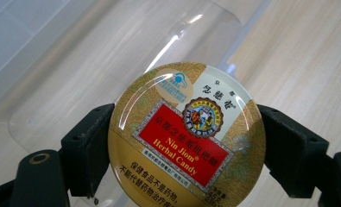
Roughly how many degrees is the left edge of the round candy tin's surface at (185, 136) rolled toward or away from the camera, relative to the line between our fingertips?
1 degree away
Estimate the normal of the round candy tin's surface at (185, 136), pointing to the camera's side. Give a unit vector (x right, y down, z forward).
(0.01, -0.08, -1.00)
